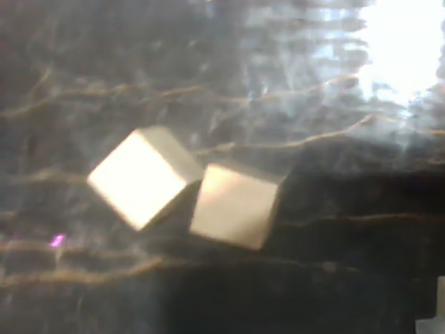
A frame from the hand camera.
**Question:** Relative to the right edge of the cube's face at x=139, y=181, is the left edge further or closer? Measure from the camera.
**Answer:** further

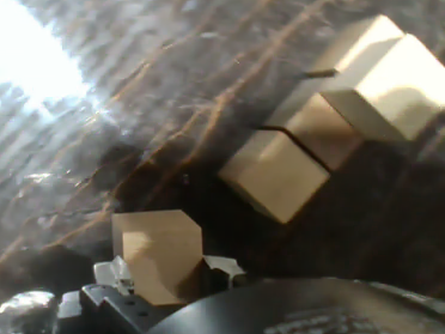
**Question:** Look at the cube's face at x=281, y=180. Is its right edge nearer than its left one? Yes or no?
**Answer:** no

